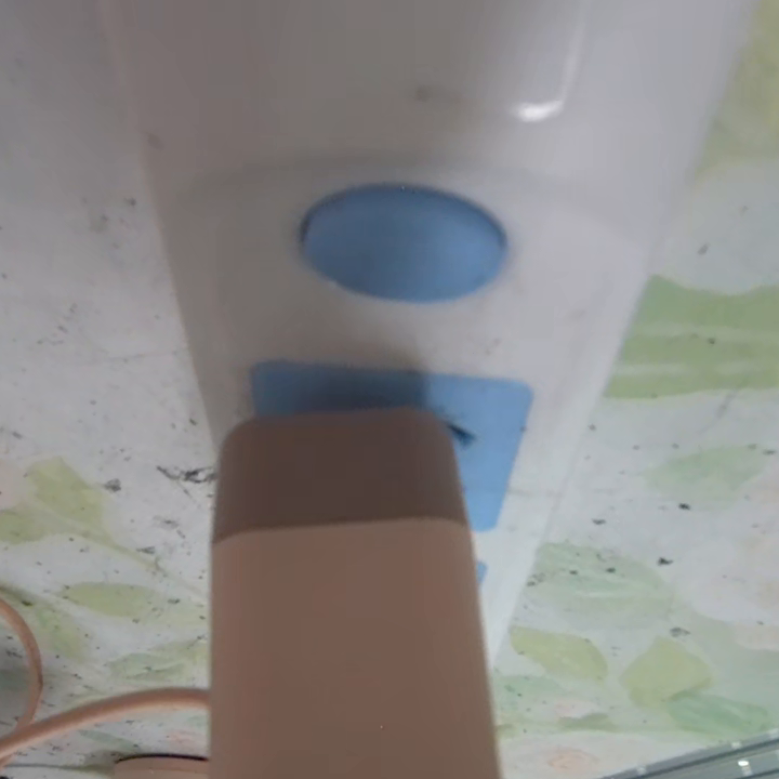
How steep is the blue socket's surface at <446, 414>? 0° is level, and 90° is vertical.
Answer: 2°
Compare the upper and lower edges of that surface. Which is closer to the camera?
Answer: upper
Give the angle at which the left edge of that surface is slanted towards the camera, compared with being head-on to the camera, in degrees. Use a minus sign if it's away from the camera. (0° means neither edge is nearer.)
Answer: -1
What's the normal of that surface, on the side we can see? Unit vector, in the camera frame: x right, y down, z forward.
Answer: (-0.05, 0.80, -0.60)
